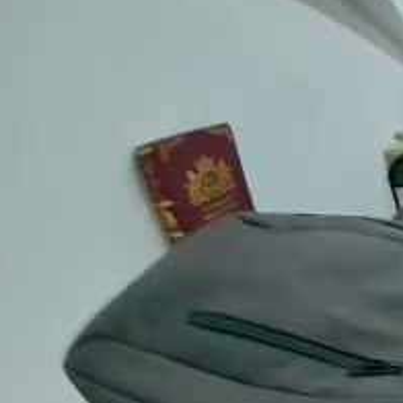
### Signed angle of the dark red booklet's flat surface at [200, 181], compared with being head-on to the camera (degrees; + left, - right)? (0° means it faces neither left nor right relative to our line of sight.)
-35

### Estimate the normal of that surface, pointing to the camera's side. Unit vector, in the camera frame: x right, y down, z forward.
x=0.57, y=-0.09, z=-0.81

